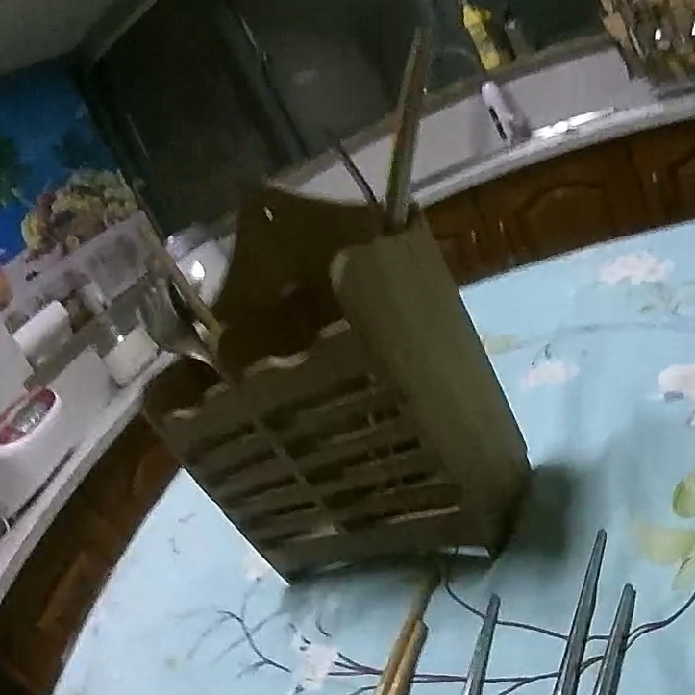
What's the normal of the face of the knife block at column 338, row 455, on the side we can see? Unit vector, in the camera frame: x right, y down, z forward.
x=-0.44, y=0.49, z=-0.75
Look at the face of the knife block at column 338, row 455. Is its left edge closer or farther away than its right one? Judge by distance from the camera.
Farther away.
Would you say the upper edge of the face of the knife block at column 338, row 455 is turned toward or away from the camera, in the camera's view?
Toward.
